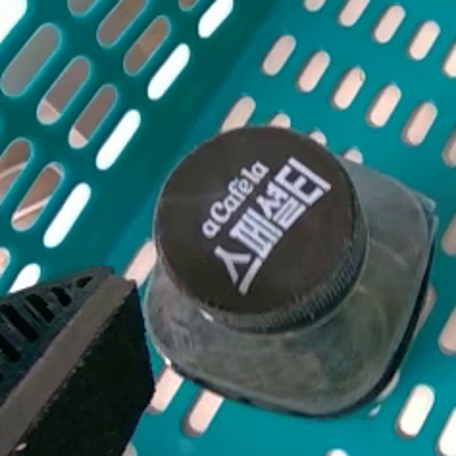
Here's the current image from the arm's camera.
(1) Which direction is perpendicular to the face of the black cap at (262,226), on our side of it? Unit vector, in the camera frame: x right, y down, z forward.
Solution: x=-0.20, y=-0.27, z=-0.94
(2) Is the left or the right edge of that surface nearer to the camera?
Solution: right
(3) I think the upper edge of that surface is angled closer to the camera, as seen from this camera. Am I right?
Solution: no
